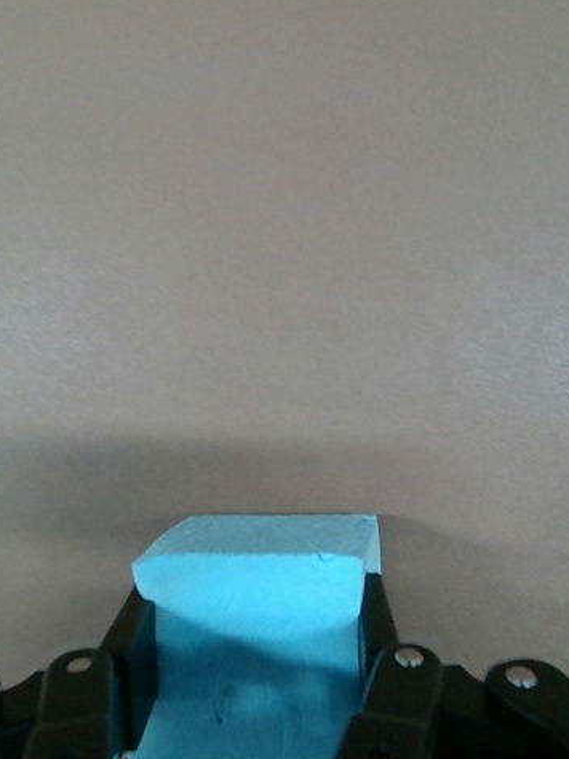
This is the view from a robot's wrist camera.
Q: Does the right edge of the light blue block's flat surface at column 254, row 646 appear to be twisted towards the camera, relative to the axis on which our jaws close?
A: yep
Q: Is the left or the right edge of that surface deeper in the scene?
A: the left edge
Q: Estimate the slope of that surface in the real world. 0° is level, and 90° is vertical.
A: 1°
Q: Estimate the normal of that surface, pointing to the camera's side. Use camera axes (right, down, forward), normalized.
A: (-0.17, -0.03, -0.99)
